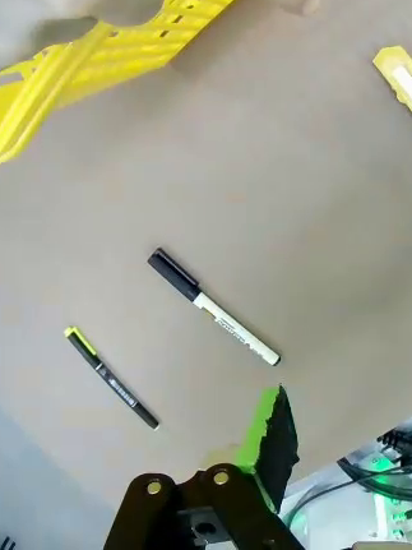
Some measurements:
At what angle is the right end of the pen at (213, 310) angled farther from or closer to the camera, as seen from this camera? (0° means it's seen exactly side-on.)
6 deg farther from the camera.
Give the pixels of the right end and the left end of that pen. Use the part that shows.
(277, 363) and (152, 254)
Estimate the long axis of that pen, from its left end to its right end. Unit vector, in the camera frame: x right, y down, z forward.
x=0.75, y=0.66, z=0.05
